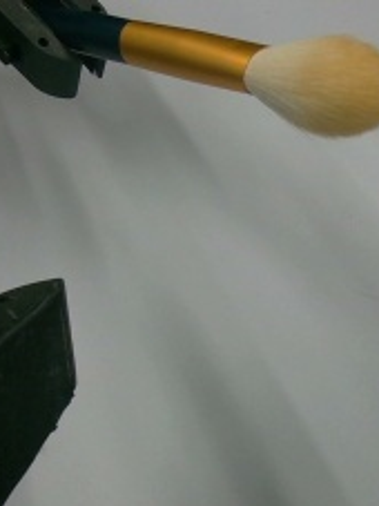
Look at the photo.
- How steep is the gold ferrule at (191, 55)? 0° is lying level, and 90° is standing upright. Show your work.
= Ends: right (258, 69); left (120, 40)
Axis, left to right (right, down, forward): (0.77, 0.34, -0.54)
Up: (-0.12, -0.58, -0.81)
Result: 8 degrees.
